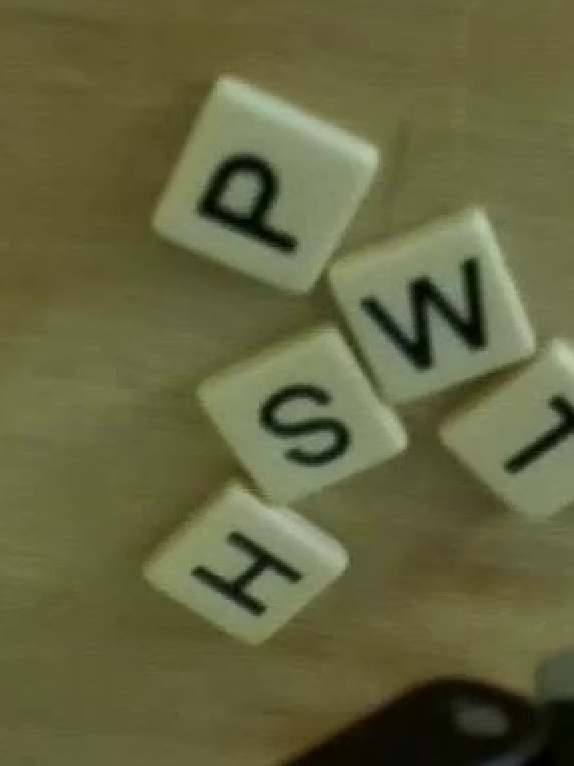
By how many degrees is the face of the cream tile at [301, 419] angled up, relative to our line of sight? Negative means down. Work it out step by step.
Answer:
Normal (right, down, forward): x=-0.02, y=0.51, z=-0.86
Result: -32
